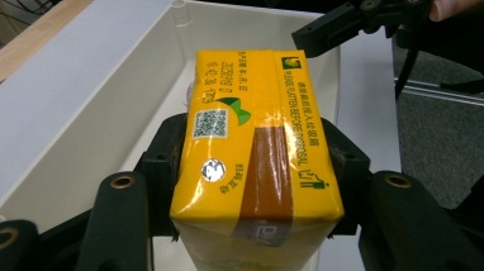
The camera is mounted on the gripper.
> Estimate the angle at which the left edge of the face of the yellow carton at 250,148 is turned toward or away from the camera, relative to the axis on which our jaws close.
1° away
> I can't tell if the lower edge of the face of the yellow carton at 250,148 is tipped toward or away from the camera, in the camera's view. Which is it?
Toward
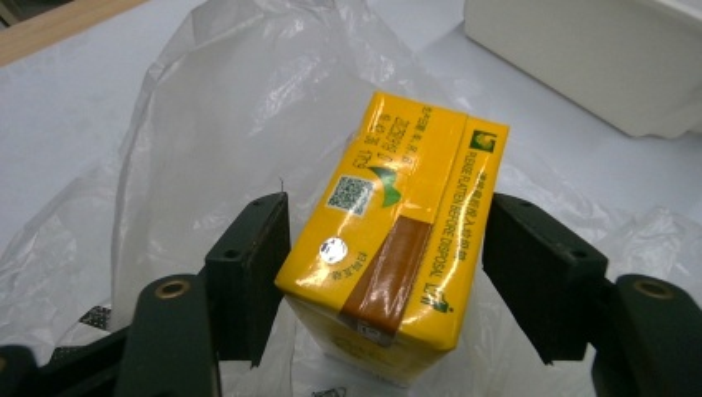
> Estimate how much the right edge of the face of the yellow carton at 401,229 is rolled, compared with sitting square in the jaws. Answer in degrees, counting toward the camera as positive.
2
